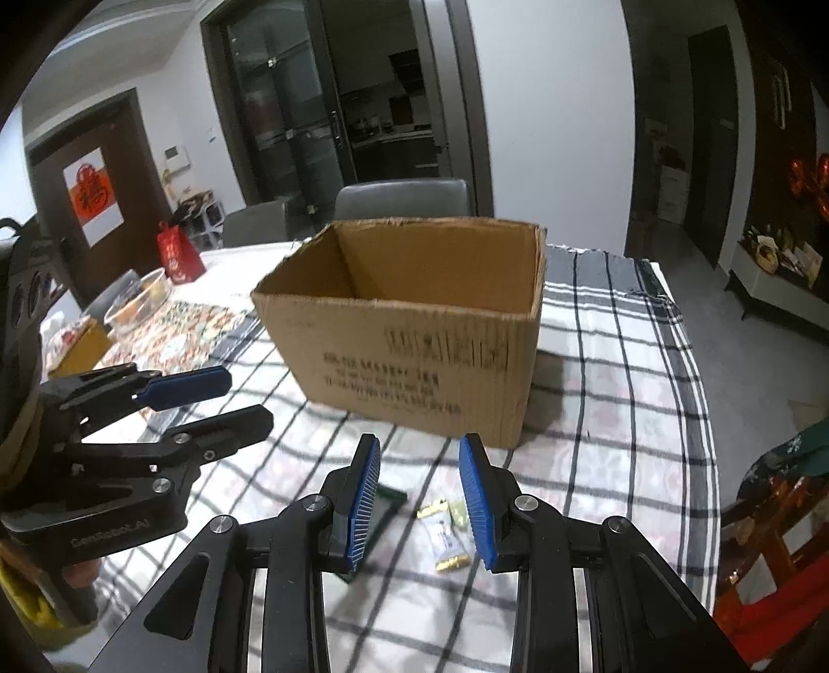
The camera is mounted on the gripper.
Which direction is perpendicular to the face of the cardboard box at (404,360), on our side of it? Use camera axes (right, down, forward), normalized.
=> (-0.36, 0.66, -0.66)
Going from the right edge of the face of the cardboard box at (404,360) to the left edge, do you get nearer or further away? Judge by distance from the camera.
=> further away
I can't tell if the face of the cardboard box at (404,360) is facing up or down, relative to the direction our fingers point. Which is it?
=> down
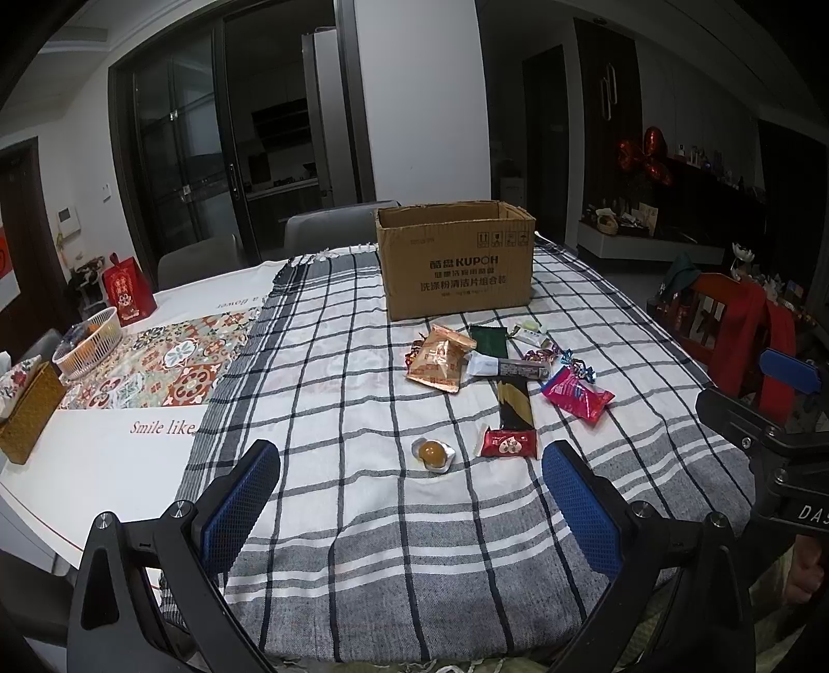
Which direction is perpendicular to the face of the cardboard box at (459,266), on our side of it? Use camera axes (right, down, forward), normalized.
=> (0.12, 0.58, -0.81)
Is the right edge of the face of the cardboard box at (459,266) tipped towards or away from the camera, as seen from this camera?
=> away
